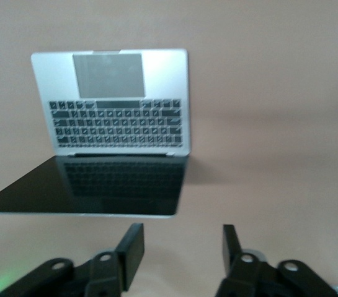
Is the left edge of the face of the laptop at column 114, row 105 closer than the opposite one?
No
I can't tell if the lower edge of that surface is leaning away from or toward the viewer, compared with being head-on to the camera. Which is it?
Away from the viewer
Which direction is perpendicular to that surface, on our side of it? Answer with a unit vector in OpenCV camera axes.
[-0.16, 0.34, -0.93]
